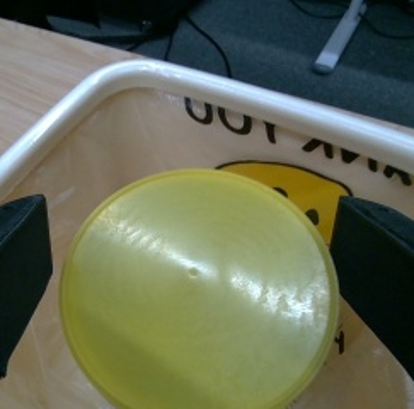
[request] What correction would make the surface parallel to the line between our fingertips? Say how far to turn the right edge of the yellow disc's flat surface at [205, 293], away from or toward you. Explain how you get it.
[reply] Normal (right, down, forward): [0.02, -0.54, -0.84]
Line between the fingertips: [0.99, 0.01, 0.13]
Result: turn it away from me by 5°
